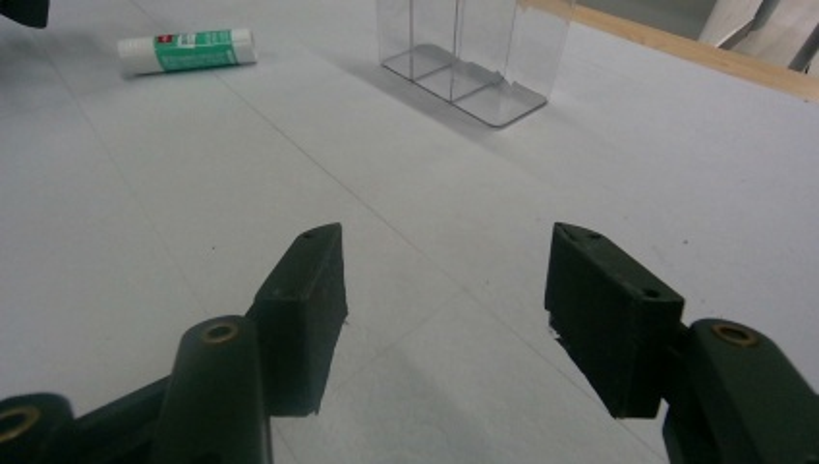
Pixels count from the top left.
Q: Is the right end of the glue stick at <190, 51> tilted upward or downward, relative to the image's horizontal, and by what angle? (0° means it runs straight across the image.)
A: up by 6 deg
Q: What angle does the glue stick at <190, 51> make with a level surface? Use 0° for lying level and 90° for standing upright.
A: 0 deg
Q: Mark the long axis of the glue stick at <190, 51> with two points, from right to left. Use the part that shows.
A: <254, 45> and <120, 58>
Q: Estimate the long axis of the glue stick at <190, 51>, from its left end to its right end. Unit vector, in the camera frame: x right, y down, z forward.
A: (0.97, -0.17, 0.16)
